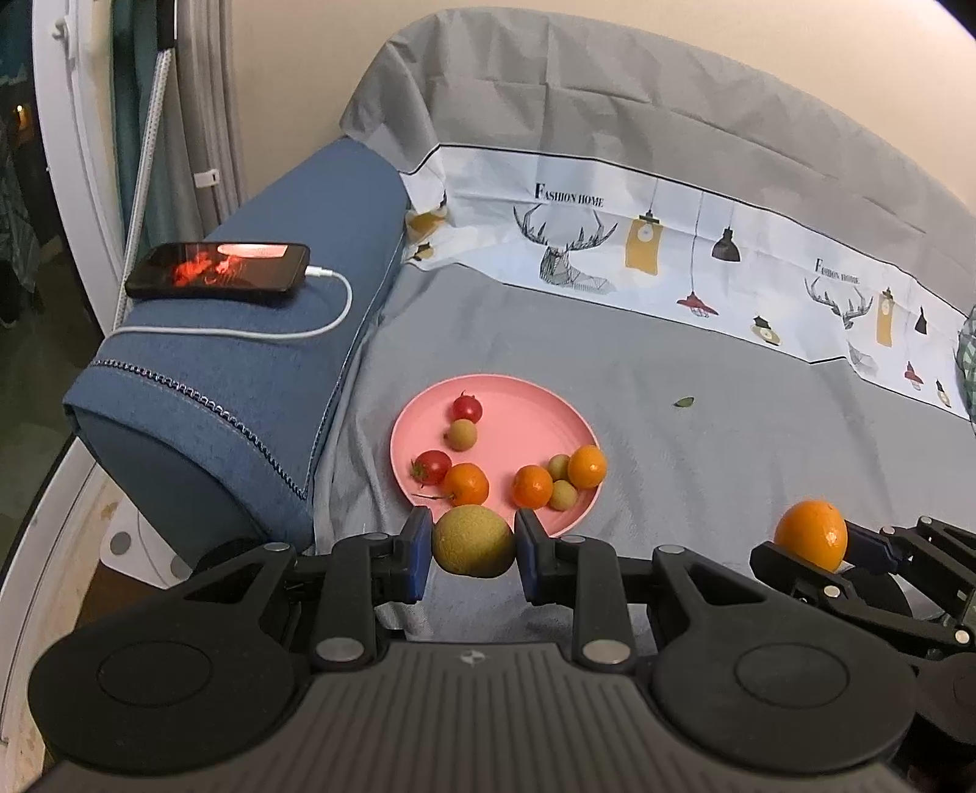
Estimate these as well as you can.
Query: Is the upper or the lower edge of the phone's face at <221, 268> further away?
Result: upper
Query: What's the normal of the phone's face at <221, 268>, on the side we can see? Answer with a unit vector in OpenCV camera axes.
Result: (0.24, -0.64, -0.73)
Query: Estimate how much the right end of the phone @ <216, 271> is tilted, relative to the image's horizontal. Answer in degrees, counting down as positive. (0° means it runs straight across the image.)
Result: -2
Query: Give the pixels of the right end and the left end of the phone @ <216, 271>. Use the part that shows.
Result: <309, 270> and <125, 276>
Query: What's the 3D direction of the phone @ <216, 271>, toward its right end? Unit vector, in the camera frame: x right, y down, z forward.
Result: (0.95, 0.02, 0.30)
